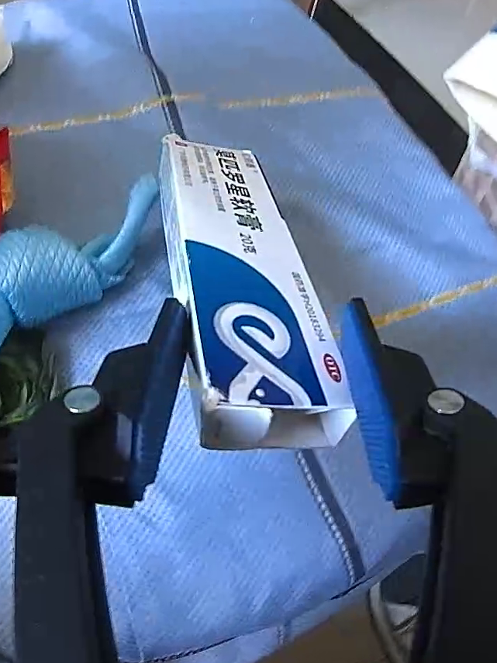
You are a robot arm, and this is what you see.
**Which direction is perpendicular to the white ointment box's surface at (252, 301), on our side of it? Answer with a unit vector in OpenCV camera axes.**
x=0.31, y=-0.62, z=-0.72

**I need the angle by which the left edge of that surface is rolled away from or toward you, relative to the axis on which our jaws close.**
Toward by 19 deg.

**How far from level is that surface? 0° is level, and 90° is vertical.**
20 deg.

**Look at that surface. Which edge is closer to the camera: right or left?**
Left.

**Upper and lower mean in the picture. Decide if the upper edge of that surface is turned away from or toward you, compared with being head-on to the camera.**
Away.

